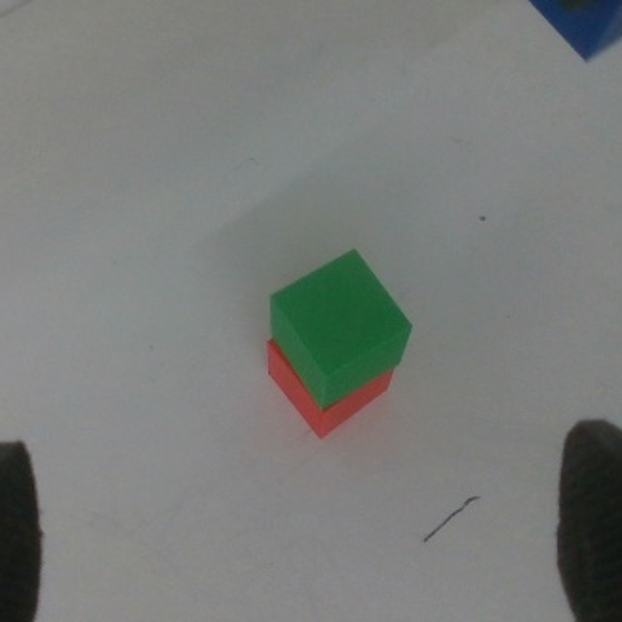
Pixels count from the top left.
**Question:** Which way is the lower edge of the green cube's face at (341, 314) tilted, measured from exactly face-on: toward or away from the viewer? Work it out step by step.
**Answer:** Normal (right, down, forward): x=0.04, y=-0.37, z=-0.93
Result: toward

